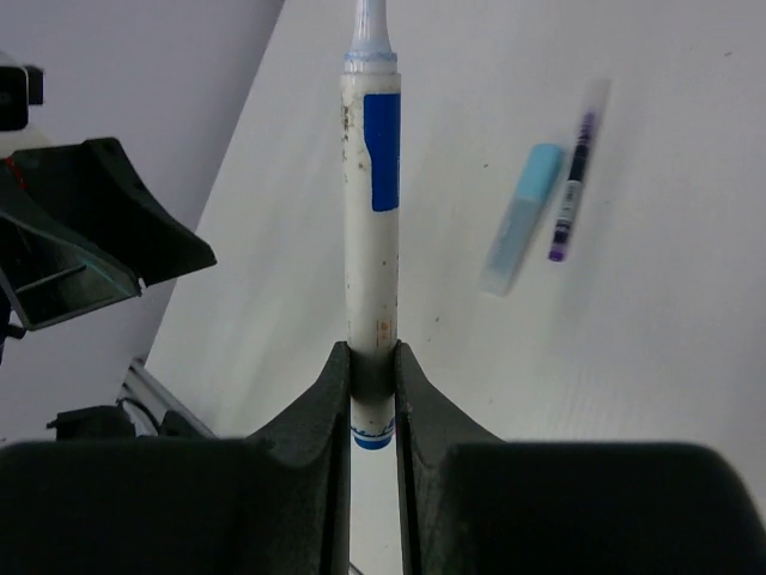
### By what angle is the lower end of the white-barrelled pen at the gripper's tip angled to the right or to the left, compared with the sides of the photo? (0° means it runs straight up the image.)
1° to the right

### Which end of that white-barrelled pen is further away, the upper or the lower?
the lower end

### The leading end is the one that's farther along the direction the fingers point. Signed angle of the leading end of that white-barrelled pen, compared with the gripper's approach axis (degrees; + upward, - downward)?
64

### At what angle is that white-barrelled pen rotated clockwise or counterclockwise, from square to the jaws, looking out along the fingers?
0°

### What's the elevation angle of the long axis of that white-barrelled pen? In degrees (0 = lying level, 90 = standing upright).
33°

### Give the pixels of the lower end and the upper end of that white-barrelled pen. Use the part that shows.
(373, 448) and (369, 0)

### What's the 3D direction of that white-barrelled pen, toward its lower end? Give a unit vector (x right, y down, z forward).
(0.00, 0.92, 0.40)

